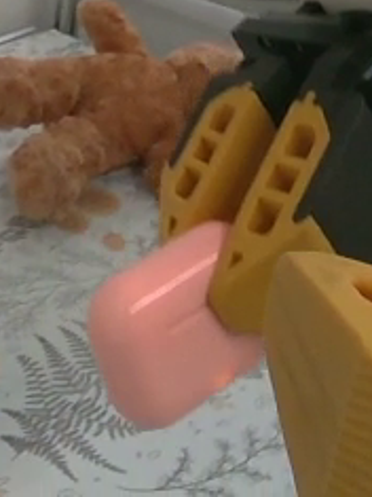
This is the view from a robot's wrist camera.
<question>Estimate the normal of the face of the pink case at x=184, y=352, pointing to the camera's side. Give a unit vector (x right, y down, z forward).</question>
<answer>x=0.60, y=0.18, z=-0.78</answer>
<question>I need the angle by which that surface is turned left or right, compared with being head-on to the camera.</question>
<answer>38 deg right.</answer>
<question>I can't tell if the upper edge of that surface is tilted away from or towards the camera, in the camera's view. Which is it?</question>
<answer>Towards the camera.</answer>
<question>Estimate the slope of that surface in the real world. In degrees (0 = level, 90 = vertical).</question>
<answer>66 deg.</answer>
